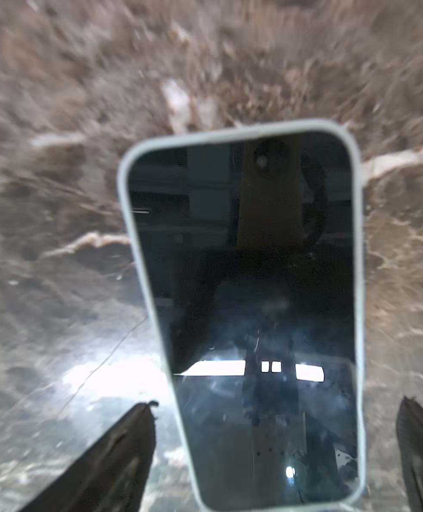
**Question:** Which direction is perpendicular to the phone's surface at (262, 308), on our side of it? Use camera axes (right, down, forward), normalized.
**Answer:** [-0.19, 0.29, -0.94]

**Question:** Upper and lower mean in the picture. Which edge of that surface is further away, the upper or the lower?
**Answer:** lower

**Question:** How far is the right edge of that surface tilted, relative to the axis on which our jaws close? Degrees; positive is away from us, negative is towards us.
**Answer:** 0

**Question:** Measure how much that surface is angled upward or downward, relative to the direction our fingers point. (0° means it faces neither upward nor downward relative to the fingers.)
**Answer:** 10° up

